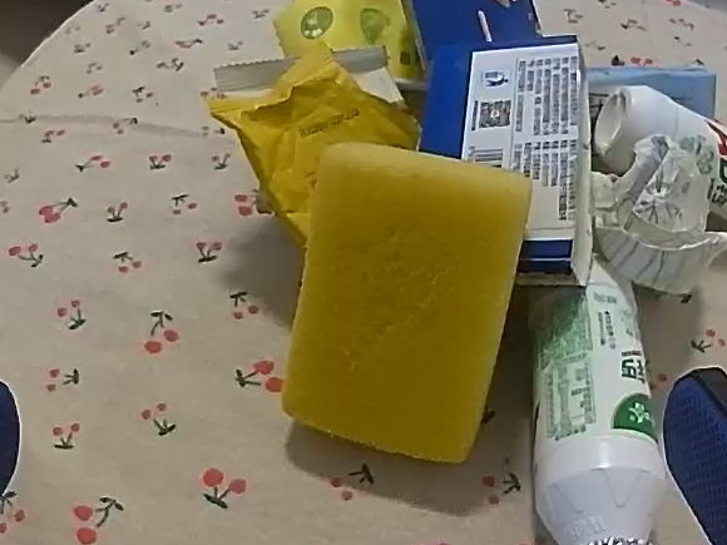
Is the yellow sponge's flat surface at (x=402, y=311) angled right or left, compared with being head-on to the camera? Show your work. Normal (right, down, forward): (-0.26, 0.12, -0.96)
Result: Left
